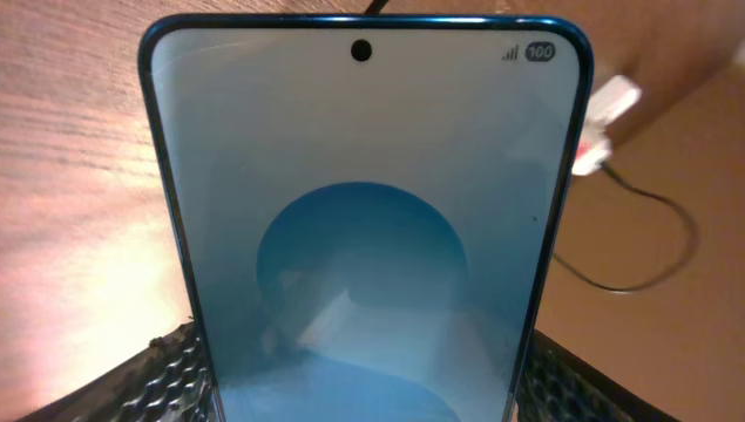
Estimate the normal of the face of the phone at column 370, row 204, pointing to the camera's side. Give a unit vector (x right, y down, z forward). [-0.03, 0.38, -0.92]
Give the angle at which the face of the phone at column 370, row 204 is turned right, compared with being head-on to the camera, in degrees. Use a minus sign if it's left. -2
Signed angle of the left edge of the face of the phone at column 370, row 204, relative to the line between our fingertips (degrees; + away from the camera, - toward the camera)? 2
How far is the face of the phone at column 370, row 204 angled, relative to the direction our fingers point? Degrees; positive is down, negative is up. -4
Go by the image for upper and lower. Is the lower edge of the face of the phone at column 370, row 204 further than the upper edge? Yep.
